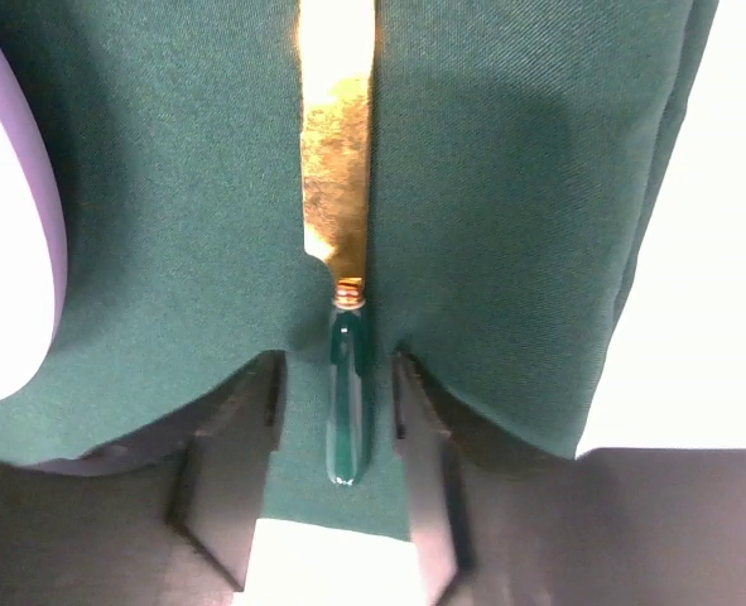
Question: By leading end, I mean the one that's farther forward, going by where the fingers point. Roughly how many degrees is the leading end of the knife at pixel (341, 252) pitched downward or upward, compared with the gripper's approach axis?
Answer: 70° upward

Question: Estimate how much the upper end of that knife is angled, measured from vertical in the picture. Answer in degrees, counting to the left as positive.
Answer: 2

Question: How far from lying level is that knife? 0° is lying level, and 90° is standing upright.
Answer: 6°

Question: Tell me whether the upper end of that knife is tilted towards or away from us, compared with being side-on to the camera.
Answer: Towards us

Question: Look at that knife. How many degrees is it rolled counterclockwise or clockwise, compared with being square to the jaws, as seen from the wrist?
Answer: 1° counterclockwise

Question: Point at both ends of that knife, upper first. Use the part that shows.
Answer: (331, 0) and (350, 485)

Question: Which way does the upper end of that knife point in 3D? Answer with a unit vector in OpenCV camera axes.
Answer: x=0.00, y=-0.86, z=-0.50

